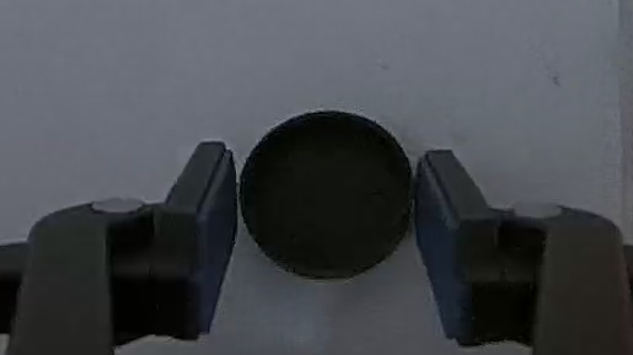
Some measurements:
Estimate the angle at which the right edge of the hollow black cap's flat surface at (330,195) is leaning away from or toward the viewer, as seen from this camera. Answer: 6° toward
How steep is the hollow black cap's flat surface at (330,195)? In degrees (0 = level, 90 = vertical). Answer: 5°
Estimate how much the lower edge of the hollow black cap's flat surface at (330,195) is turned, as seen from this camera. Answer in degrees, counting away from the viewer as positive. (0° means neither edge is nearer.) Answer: -16
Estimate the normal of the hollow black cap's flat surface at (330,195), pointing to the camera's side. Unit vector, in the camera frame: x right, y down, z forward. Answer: x=-0.11, y=-0.29, z=-0.95
